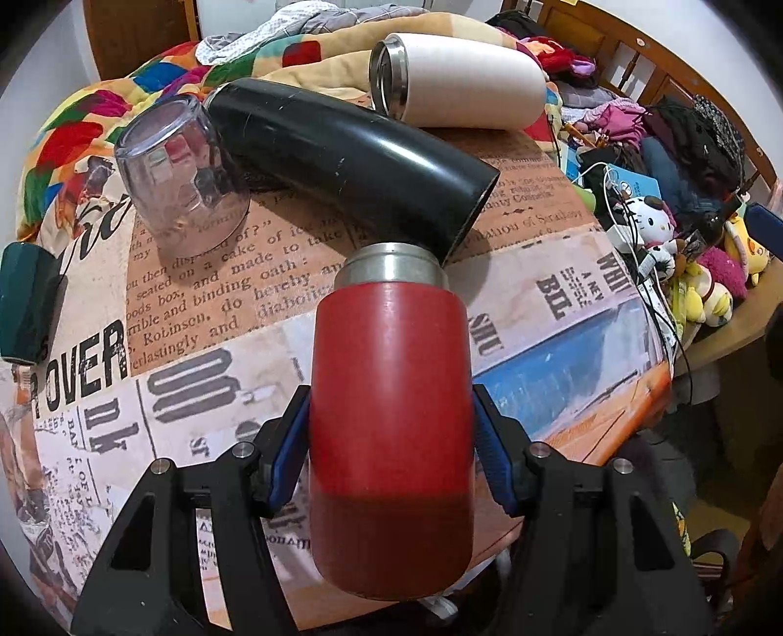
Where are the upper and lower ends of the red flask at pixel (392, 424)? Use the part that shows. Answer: (390, 243) and (394, 599)
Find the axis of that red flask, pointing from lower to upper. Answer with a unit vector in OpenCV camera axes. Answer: (-0.01, -0.94, 0.33)
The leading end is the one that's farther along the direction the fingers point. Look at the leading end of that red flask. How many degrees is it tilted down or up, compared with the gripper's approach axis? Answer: Up by 55°.
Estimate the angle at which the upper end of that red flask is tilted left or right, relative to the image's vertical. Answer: Left by 1°.
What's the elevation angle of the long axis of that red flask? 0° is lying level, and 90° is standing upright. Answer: 1°.
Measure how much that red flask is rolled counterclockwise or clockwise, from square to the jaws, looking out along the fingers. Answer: Counterclockwise by 1°.
